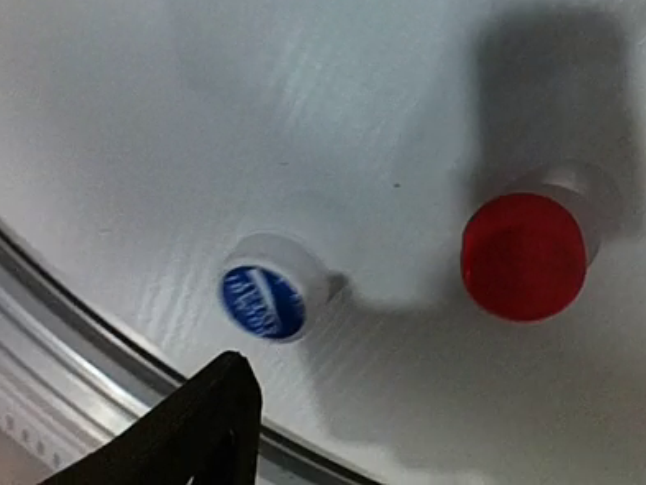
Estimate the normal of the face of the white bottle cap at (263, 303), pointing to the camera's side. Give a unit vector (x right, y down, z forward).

x=-0.29, y=0.39, z=-0.87

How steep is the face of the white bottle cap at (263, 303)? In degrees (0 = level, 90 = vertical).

7 deg.

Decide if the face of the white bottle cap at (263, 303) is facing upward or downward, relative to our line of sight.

Down.

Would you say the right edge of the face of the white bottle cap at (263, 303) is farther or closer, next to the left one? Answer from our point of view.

Closer.

